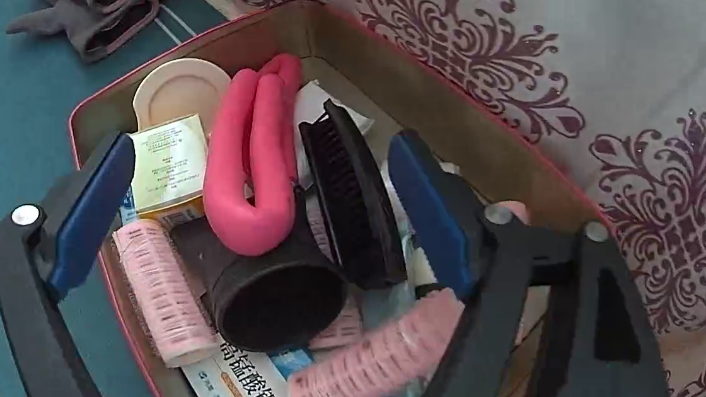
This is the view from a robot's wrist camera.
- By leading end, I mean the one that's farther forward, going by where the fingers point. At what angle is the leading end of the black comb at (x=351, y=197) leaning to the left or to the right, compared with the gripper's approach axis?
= left by 6 degrees
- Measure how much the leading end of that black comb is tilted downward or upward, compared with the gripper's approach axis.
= up by 20 degrees
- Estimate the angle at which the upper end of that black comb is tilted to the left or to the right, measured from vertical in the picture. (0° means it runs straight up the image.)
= left by 16 degrees
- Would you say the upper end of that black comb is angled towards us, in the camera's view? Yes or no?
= no
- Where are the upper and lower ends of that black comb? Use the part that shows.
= (x=322, y=102) and (x=377, y=290)
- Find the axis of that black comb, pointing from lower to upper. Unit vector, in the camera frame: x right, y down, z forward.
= (-0.26, -0.85, 0.46)
